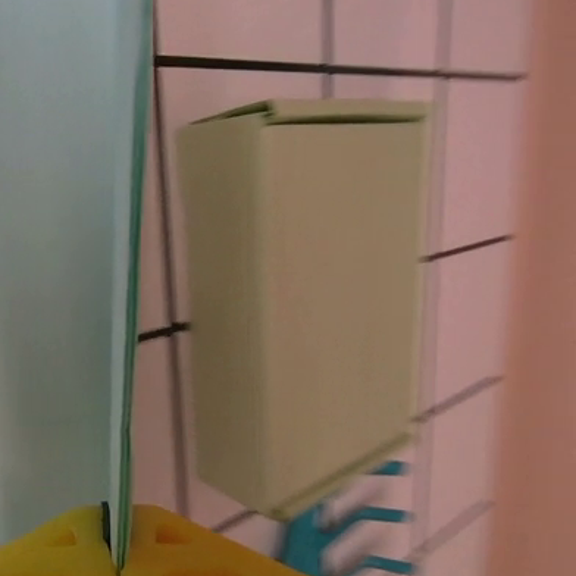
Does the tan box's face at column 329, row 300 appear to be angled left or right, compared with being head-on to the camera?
right
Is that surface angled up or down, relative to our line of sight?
down
